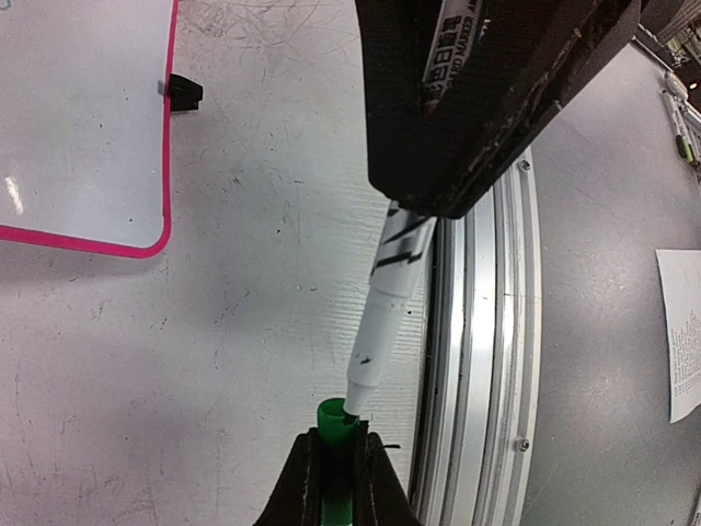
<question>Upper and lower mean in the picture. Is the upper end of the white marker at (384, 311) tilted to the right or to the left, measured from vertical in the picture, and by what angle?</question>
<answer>17 degrees to the right</answer>
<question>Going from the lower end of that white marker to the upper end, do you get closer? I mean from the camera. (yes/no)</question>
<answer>Yes</answer>
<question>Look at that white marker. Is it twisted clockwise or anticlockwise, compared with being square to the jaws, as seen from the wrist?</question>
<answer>Clockwise</answer>
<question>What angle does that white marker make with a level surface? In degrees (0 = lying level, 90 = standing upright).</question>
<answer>26 degrees</answer>
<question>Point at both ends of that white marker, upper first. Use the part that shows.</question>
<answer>(415, 208) and (350, 414)</answer>
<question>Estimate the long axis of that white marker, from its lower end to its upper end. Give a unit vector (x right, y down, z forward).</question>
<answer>x=0.26, y=-0.95, z=-0.18</answer>
